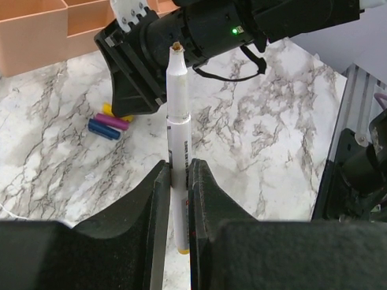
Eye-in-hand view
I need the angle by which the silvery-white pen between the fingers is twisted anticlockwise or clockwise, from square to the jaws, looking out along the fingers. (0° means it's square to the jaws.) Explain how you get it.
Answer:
Ends: upper (176, 42); lower (181, 254)
Axis, lower to upper (right, down, forward): [0.00, -0.86, -0.50]
Fingers: [-0.01, -0.80, 0.60]
Result: 0°.
